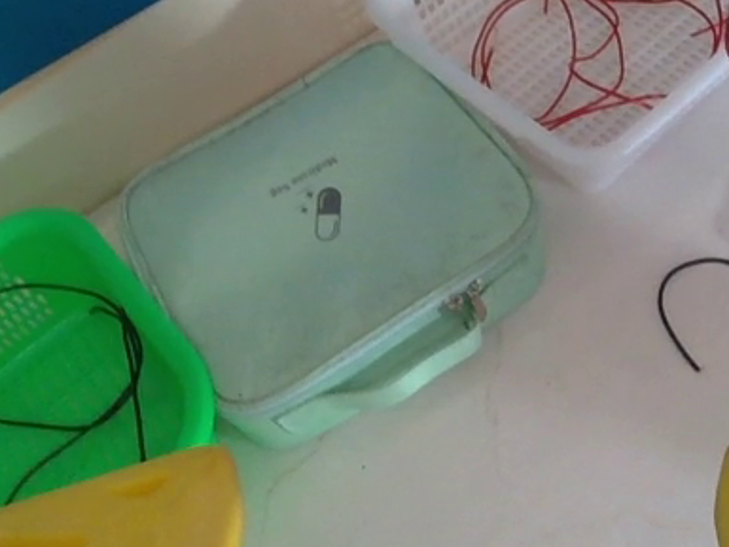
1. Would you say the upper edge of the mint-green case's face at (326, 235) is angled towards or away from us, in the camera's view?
Away from us.
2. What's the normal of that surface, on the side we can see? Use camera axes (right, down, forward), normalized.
[-0.25, -0.44, -0.86]
